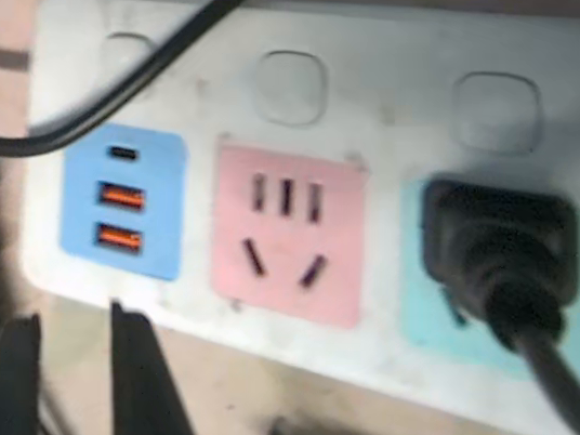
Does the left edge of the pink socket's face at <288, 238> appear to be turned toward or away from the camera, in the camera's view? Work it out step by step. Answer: Normal (right, down, forward): x=-0.20, y=0.24, z=-0.95
Result: Away.
